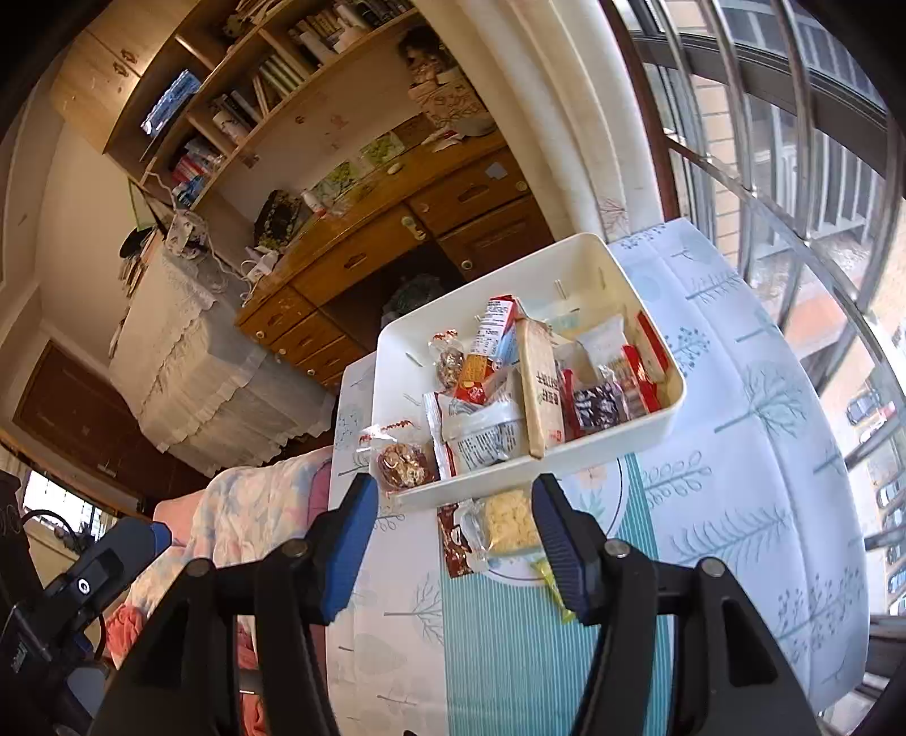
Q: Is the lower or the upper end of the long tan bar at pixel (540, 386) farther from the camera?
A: upper
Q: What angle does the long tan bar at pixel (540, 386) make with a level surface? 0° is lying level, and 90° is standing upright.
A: 12 degrees
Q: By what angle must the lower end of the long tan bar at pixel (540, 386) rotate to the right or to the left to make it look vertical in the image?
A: turn it 7 degrees left
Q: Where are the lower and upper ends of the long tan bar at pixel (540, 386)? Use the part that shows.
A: (548, 456) and (530, 316)
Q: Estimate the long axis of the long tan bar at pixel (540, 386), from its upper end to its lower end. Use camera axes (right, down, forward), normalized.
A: (0.04, 0.92, -0.38)
